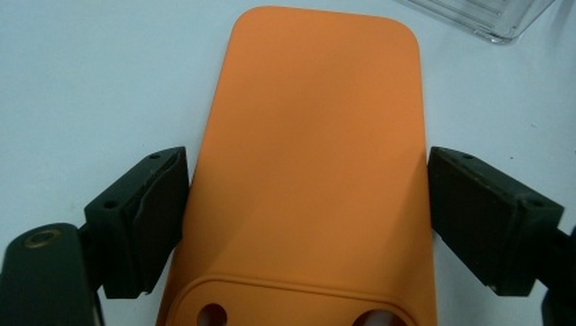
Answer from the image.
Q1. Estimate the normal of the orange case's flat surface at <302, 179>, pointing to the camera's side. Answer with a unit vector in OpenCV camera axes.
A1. [0.01, -0.39, -0.92]

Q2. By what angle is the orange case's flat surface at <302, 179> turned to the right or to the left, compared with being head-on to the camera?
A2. To the right by 3 deg

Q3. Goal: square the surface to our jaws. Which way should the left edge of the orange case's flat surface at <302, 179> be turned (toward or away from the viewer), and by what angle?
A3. Turn it away from the viewer by 1 deg

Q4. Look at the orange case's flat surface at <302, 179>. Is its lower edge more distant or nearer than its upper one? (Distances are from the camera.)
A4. Nearer

